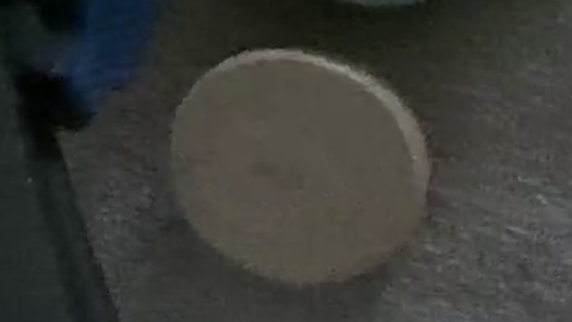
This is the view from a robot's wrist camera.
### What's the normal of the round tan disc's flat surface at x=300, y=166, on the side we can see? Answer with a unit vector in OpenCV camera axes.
(-0.23, 0.24, -0.94)

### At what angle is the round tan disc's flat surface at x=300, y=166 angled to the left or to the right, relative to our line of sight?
left by 13°

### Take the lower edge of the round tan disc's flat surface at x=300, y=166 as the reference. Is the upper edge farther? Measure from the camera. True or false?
false

